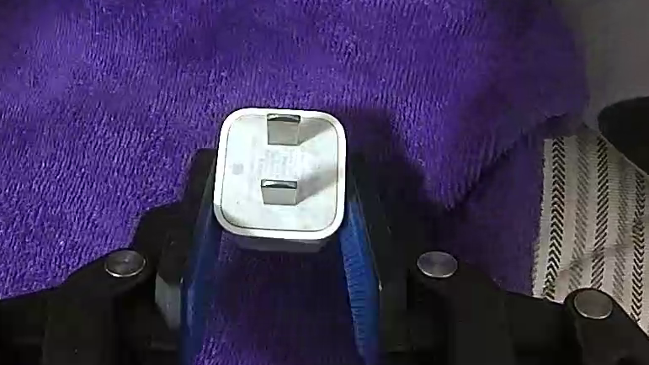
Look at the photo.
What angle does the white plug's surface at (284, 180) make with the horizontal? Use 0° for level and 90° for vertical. 1°
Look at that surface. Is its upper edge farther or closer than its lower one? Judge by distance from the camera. Farther
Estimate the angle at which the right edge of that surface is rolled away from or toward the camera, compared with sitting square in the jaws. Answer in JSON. {"direction": "toward", "degrees": 1}
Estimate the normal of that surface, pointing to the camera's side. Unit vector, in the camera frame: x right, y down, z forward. (0.07, -0.19, -0.98)
